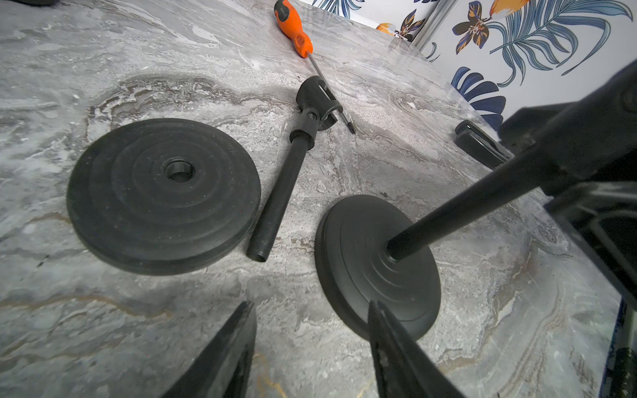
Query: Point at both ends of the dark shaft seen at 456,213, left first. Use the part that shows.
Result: 387,254 and 548,157
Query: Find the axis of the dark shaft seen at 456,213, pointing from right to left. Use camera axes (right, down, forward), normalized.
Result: x=-0.37, y=0.52, z=0.77
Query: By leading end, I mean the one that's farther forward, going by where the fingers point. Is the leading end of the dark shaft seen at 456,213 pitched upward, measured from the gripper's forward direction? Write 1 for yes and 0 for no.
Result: 0
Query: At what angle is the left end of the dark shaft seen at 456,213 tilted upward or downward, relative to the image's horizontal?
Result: down by 31 degrees
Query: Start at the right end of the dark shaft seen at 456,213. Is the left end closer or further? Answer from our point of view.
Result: further
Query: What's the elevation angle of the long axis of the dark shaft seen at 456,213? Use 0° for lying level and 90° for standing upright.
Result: 88 degrees
